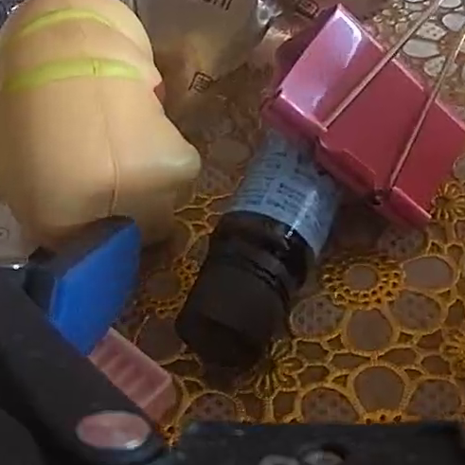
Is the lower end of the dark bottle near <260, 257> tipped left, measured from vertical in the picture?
Yes.
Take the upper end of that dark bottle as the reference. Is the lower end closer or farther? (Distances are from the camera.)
Closer.
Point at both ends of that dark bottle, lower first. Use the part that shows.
<211, 366> and <310, 147>
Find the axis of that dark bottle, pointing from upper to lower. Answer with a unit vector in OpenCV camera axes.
(-0.40, 0.82, -0.41)
